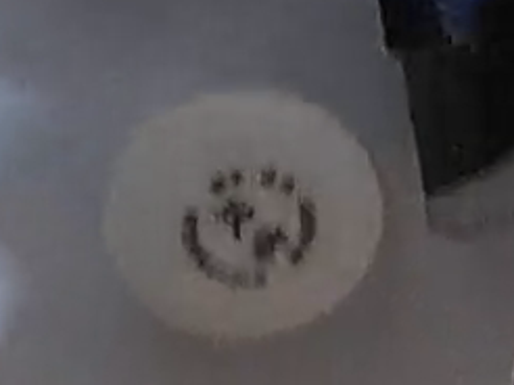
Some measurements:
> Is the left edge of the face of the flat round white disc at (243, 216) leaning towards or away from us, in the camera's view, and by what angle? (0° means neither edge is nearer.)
3° away
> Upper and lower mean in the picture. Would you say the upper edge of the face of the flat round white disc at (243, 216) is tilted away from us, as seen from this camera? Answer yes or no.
No
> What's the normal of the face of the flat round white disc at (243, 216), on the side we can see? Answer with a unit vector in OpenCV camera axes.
(-0.04, 0.15, -0.99)
